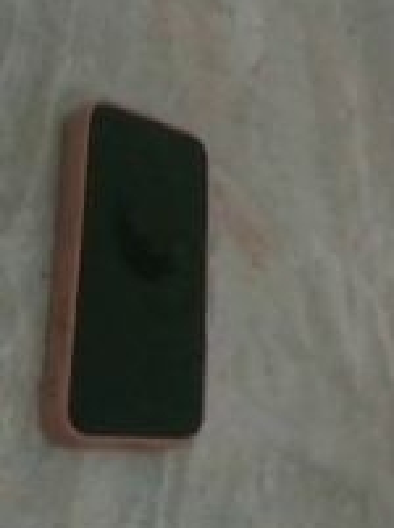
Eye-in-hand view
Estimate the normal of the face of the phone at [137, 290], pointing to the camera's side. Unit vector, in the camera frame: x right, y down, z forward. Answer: x=0.73, y=-0.26, z=-0.63
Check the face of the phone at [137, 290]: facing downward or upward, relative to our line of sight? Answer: up
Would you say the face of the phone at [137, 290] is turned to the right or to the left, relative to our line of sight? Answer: right
